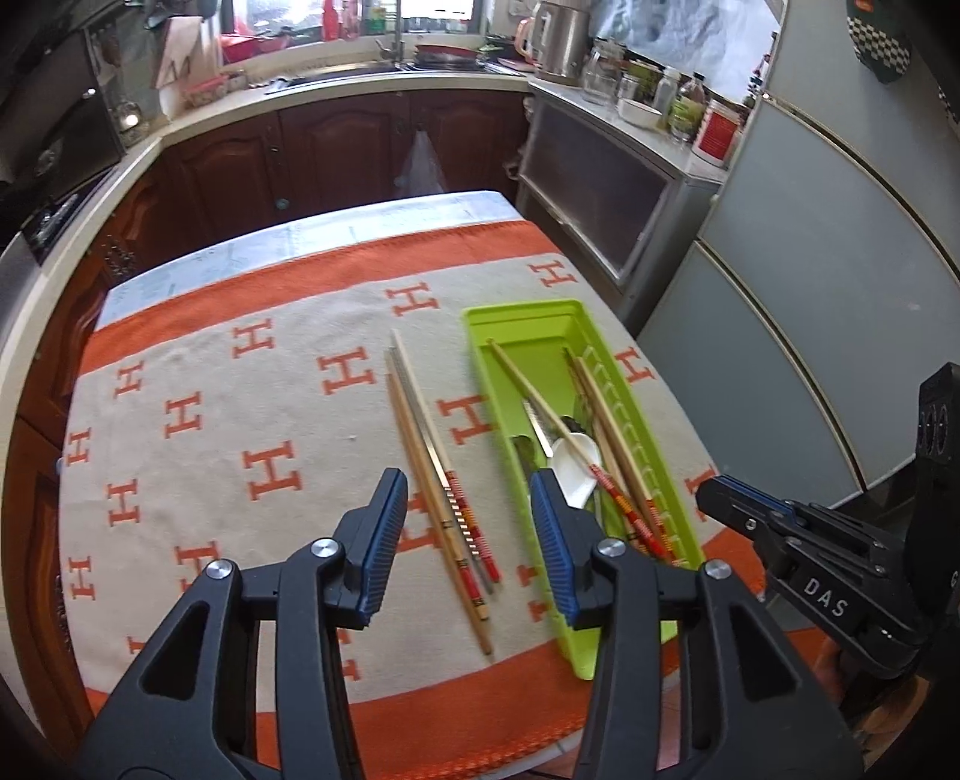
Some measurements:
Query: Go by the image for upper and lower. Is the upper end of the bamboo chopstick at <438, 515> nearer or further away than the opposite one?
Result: Further away.
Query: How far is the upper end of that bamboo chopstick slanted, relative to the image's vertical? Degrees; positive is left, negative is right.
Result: 21
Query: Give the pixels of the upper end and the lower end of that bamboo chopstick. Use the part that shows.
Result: <389, 372> and <495, 652>
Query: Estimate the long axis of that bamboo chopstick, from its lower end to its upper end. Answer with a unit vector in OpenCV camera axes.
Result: (-0.37, -0.80, 0.48)
